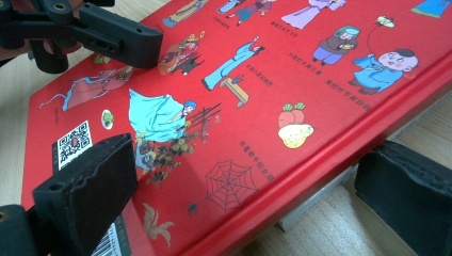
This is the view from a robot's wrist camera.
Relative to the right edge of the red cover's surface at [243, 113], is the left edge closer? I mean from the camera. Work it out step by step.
Normal (right, down, forward): x=-0.32, y=-0.50, z=-0.80
Result: No.

